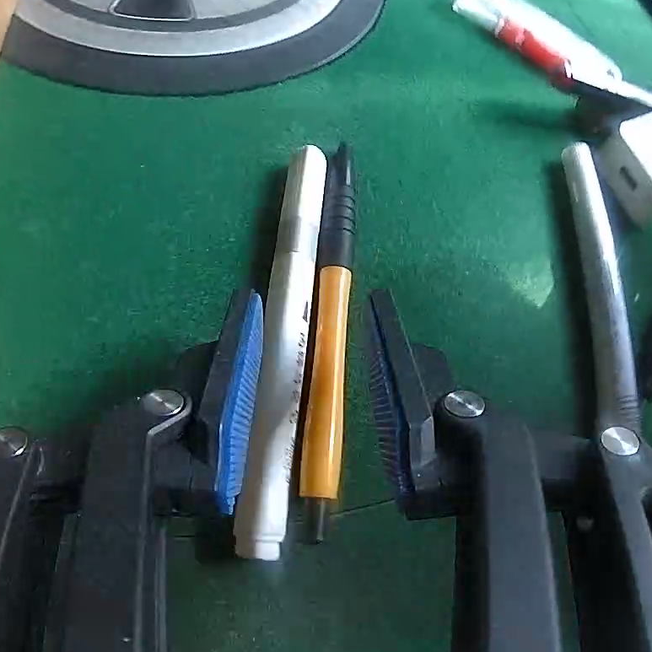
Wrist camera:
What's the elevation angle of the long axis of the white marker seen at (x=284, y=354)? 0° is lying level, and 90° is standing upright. 1 degree
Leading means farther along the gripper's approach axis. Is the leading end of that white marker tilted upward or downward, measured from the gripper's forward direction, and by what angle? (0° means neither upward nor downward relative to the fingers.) Up by 37 degrees
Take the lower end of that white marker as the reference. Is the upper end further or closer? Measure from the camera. Further
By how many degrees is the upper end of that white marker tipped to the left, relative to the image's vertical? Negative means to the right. -7
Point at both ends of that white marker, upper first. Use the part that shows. (x=309, y=145) and (x=260, y=559)
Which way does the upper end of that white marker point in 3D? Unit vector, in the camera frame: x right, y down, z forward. x=0.08, y=-0.94, z=0.34
